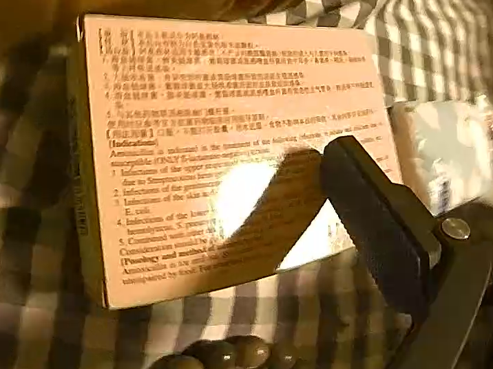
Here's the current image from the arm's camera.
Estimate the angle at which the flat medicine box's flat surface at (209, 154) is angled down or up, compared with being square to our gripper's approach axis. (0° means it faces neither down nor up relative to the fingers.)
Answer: 38° up
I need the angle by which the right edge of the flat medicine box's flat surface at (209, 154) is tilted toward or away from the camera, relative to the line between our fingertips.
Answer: 18° away from the camera
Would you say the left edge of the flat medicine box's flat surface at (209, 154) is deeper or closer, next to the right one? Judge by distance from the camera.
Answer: Closer
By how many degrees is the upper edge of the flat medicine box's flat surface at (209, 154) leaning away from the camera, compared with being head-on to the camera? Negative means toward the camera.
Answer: 5
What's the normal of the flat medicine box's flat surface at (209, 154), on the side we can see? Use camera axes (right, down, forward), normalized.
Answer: x=0.52, y=-0.02, z=-0.85
